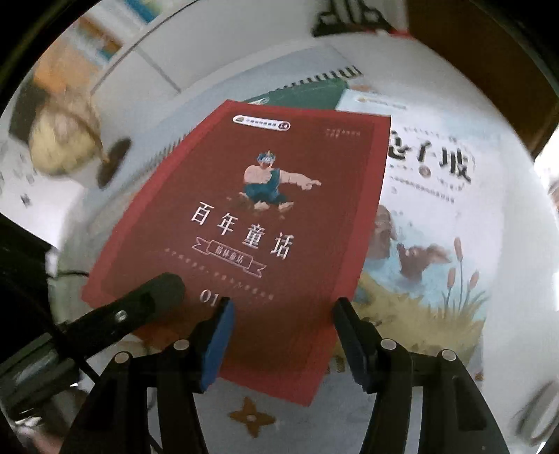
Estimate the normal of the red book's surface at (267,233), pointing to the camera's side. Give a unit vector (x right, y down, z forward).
(-0.09, -0.35, -0.93)
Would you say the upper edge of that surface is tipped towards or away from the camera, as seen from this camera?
away
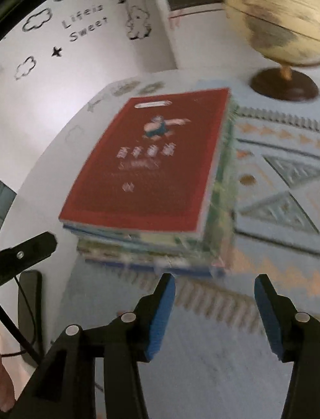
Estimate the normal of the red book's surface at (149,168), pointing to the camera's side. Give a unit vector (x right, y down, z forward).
(-0.35, -0.48, -0.80)
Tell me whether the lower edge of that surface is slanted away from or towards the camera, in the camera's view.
towards
